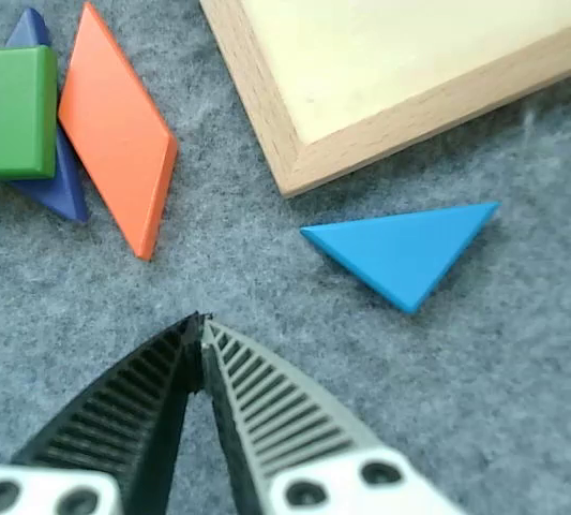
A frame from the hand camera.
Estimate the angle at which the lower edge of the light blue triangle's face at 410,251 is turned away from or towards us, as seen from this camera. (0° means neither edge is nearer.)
Towards by 5 degrees.
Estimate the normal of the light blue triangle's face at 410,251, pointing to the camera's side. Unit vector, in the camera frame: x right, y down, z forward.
(-0.10, -0.08, -0.99)
